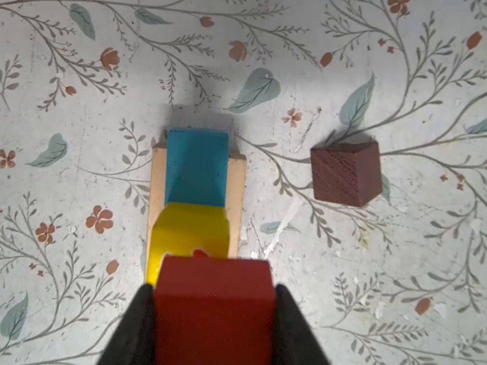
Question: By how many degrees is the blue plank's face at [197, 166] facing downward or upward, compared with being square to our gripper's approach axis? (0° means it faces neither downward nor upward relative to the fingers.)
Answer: 24 degrees up

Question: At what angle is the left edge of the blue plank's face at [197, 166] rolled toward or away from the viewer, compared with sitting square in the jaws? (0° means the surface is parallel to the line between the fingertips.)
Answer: 2 degrees away

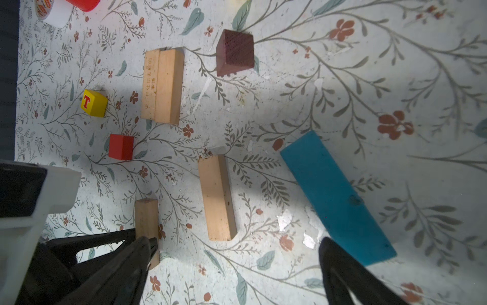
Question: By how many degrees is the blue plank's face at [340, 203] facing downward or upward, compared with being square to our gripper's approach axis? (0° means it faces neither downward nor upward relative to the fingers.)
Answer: 26 degrees up

